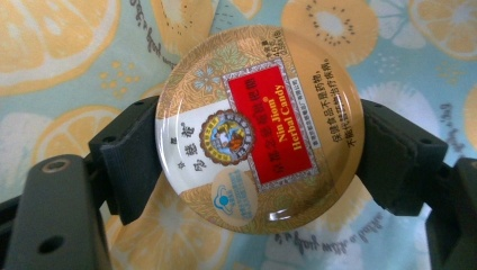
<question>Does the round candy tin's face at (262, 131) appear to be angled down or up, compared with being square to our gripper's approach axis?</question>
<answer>Up</answer>
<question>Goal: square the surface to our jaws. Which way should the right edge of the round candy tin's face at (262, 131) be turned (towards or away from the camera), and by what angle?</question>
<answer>Turn it 1° towards the camera</answer>
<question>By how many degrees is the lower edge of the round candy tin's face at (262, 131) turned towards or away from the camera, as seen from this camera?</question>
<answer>1° towards</answer>
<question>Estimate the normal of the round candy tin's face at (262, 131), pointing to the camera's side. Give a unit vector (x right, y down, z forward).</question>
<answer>x=0.02, y=0.00, z=-1.00</answer>
